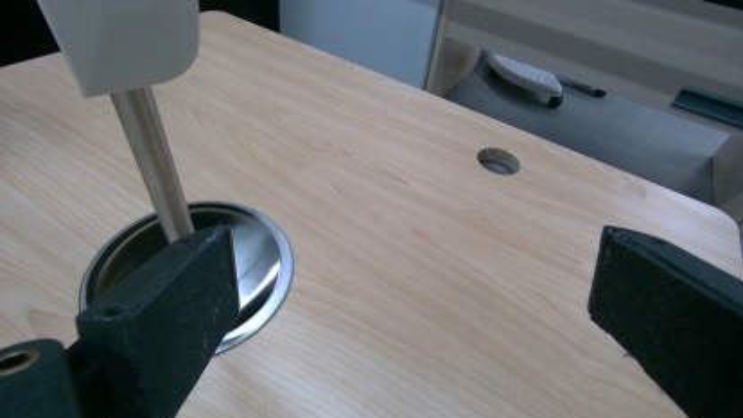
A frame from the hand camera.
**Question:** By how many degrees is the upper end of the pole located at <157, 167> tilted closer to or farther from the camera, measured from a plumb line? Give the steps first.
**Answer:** Ends: upper <129, 90>; lower <182, 238>
Axis, lower to upper (right, down, forward): x=0.08, y=-0.74, z=-0.67
Up: x=0.10, y=-0.71, z=-0.70
Result: Farther by 3°.

